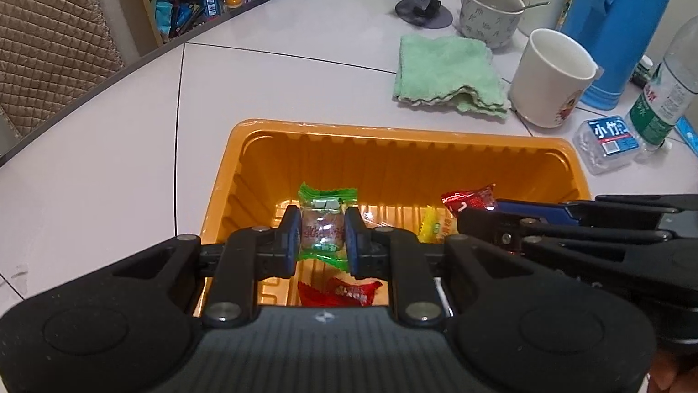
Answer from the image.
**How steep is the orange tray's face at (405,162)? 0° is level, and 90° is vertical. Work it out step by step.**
Normal (right, down, forward): [-0.03, 0.72, -0.69]
Up: [0.06, -0.49, -0.87]
Result: 76 degrees

